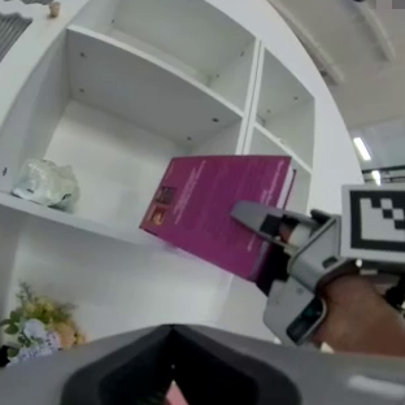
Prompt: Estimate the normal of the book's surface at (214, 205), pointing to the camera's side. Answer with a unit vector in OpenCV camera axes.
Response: x=-0.58, y=-0.40, z=-0.71

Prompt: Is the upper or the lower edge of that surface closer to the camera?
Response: lower

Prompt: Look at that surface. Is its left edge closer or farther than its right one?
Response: farther

